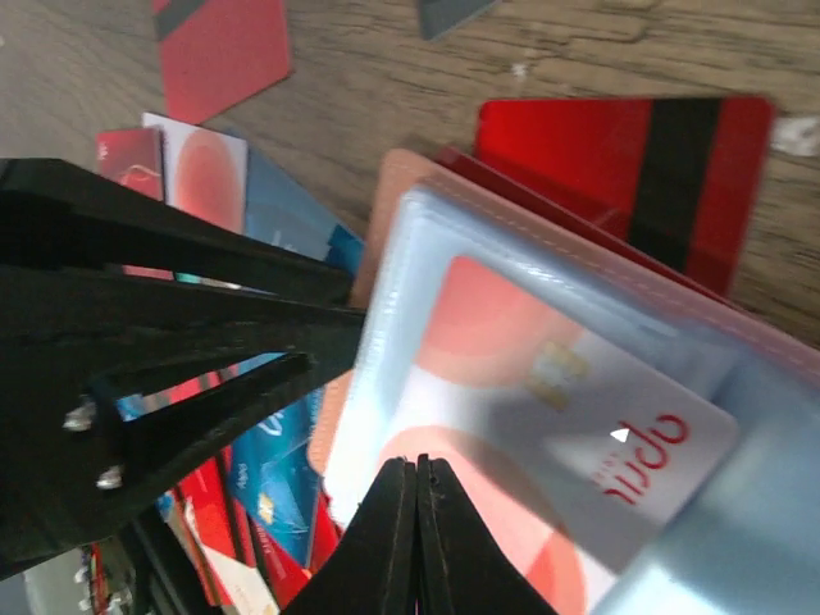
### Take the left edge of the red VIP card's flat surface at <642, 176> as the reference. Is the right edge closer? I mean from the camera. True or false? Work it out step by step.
Normal (right, down, forward): x=-0.66, y=0.14, z=-0.73
Result: True

